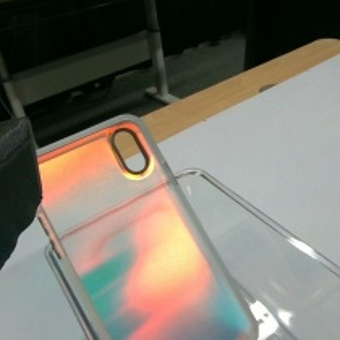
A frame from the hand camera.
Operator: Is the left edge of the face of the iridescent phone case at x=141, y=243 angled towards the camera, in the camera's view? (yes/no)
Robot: yes
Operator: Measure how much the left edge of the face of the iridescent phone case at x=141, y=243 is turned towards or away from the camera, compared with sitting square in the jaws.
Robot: 18° towards
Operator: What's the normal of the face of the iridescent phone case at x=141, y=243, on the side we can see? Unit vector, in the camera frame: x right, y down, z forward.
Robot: x=0.28, y=-0.33, z=-0.90
